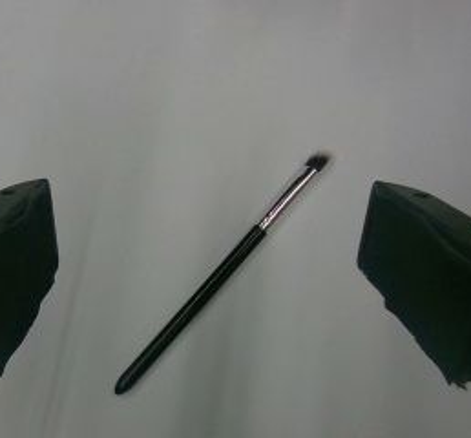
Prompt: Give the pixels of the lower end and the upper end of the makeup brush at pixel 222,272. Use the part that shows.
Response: 116,394 and 325,154

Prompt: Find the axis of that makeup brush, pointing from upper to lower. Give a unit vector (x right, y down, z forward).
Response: x=-0.64, y=0.73, z=-0.21

